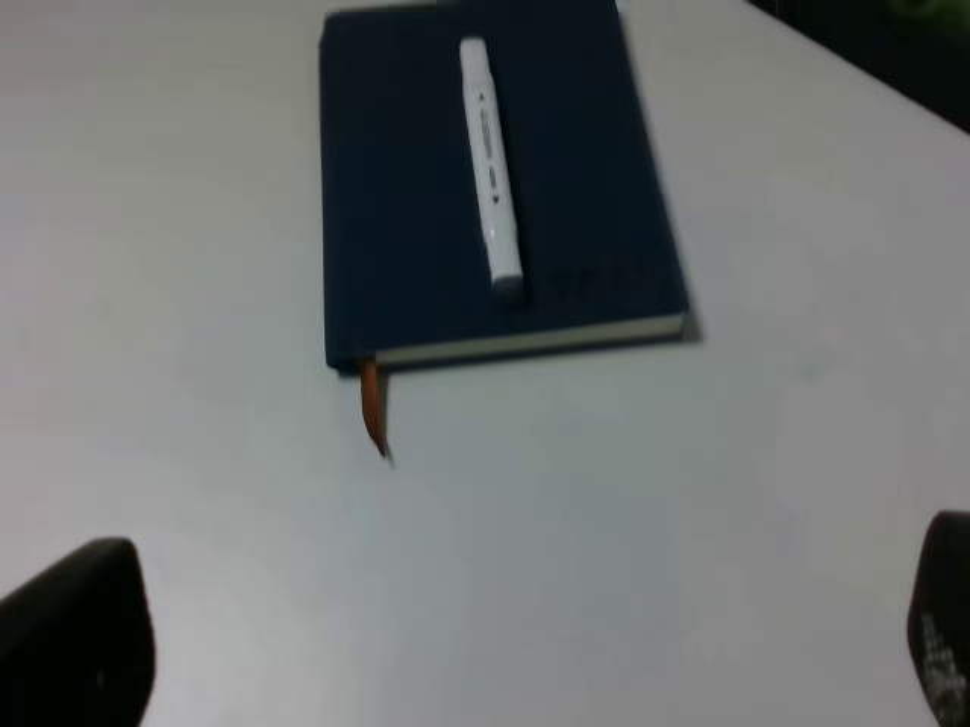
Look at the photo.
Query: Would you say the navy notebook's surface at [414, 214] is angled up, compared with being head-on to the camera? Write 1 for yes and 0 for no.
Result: 1
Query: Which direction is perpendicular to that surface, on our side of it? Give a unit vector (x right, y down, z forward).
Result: [-0.05, -0.50, -0.86]
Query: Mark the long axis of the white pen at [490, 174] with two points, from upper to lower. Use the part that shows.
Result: [470, 37] and [509, 301]
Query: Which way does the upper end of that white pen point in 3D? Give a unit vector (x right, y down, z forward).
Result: [-0.11, -0.85, 0.52]
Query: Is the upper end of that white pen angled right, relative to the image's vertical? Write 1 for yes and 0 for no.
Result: 0
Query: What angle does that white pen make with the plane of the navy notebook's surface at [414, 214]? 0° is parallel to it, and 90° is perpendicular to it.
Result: 1°
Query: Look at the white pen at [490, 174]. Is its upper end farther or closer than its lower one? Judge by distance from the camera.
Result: Farther
